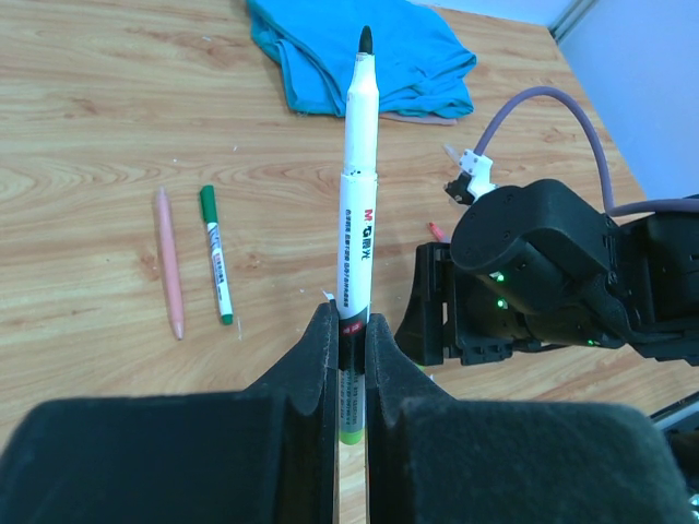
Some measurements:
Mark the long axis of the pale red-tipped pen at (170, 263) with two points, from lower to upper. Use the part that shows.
(179, 339) and (161, 187)
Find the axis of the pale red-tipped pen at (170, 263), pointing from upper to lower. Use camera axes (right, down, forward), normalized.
x=0.23, y=0.93, z=-0.30
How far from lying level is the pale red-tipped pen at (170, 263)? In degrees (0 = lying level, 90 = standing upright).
3 degrees
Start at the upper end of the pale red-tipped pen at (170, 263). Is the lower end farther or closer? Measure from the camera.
closer
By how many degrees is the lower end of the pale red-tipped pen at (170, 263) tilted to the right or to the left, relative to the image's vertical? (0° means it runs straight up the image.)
7 degrees right
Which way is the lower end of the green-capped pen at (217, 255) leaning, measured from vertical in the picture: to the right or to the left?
right
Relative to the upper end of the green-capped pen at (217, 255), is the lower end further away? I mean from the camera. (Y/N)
N
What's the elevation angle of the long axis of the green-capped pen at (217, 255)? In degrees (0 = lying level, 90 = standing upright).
1 degree
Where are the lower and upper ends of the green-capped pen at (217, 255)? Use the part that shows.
(229, 324) and (205, 185)
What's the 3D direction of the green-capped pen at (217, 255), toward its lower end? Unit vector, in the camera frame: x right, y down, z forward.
x=0.26, y=0.90, z=-0.35
